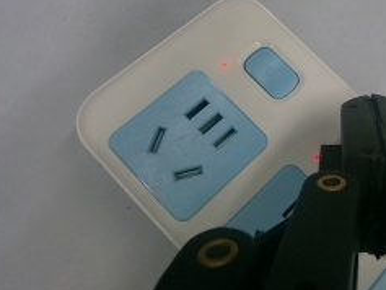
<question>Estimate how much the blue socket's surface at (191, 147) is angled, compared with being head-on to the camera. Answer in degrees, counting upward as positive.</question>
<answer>11</answer>
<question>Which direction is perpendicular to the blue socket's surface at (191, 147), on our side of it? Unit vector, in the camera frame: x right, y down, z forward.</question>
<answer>[-0.21, -0.19, -0.96]</answer>
